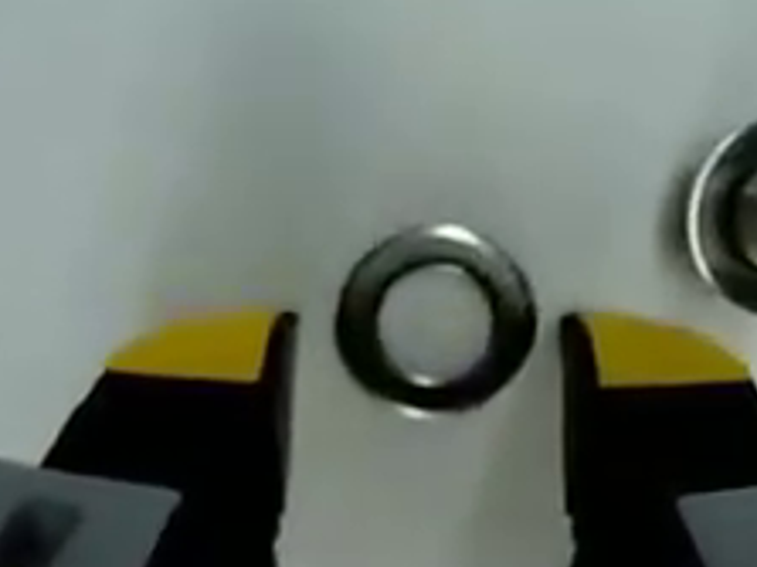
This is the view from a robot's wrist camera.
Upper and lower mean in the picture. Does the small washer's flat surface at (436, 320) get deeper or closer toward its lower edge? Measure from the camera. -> Deeper.
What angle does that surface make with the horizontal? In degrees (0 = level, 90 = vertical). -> 1°.
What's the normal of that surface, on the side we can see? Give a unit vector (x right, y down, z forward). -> (-0.06, 0.09, -0.99)
